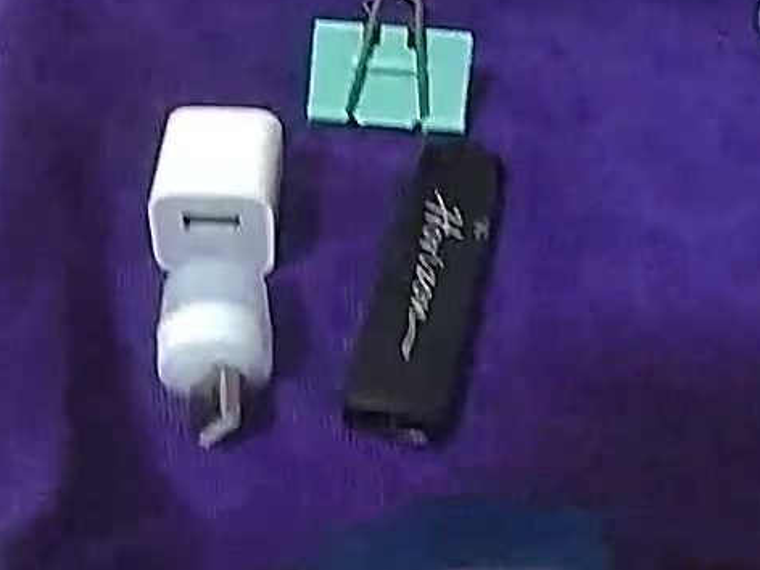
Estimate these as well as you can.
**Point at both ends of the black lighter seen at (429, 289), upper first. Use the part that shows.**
(468, 140) and (390, 439)

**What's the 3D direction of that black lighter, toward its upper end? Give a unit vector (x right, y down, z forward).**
[0.23, -0.75, 0.62]

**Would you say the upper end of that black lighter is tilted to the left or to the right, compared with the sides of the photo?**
Right

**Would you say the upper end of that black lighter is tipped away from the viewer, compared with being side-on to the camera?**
Yes

